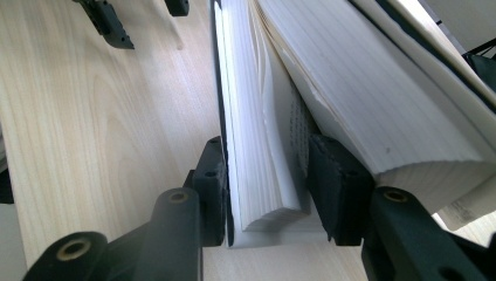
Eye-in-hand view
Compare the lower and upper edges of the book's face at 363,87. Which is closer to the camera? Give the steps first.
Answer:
Normal (right, down, forward): x=-0.15, y=-0.39, z=-0.91
Result: Lower.
